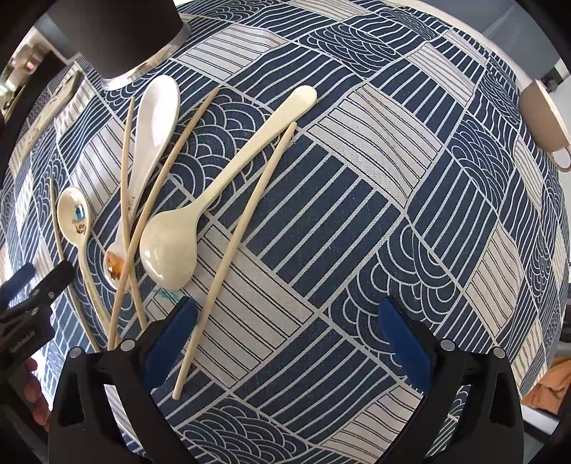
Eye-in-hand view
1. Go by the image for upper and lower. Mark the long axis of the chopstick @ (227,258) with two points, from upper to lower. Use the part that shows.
(294,122) and (175,399)
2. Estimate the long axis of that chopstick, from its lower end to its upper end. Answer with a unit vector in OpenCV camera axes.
(0.41, -0.91, 0.10)
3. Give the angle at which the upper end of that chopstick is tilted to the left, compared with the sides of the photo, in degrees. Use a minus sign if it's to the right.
-23
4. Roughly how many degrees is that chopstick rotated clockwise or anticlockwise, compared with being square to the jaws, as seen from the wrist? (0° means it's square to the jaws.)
25° clockwise
